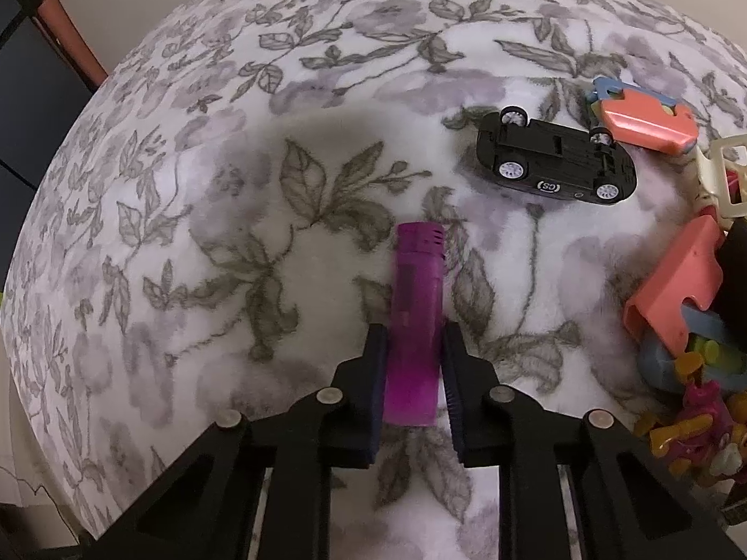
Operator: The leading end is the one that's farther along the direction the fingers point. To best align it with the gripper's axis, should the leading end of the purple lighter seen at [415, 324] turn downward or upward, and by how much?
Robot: Turn it 52 degrees down.
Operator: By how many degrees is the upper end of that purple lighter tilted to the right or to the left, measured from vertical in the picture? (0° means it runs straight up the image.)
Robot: 4 degrees right.
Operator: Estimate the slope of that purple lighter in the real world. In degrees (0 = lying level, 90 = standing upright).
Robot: 2 degrees.
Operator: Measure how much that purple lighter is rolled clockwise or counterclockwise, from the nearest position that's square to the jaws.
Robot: 5 degrees CW.
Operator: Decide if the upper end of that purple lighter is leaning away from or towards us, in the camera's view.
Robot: Away.
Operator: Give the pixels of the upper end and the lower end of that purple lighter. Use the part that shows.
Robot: [421, 221] and [407, 425]
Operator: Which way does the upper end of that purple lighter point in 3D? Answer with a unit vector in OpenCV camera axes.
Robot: [0.10, -0.95, 0.29]
